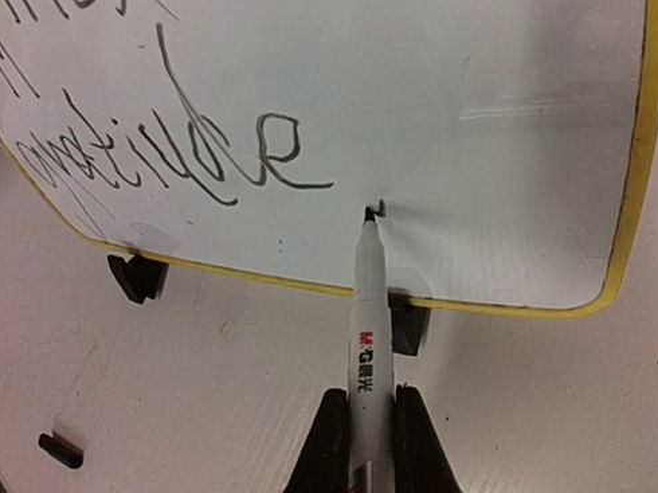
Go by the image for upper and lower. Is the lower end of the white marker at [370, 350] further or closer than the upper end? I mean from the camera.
Closer
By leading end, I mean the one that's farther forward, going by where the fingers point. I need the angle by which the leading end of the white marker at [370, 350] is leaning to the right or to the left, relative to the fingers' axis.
Left by 1°
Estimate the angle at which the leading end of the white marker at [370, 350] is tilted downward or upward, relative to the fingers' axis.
Up by 10°
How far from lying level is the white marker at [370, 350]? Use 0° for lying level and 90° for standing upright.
28°
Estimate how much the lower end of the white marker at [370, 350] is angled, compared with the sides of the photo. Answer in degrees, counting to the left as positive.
-1
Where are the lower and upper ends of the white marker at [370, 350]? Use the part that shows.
[372, 492] and [368, 208]
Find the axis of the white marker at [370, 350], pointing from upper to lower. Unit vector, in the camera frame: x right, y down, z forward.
(-0.06, 0.72, -0.70)
